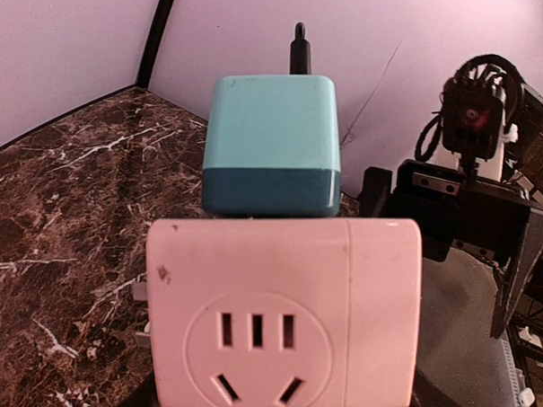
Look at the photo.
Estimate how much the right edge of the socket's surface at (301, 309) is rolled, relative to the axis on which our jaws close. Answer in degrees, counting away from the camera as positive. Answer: 0
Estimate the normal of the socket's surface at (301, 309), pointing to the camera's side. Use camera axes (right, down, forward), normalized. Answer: x=-0.05, y=-0.10, z=-0.99
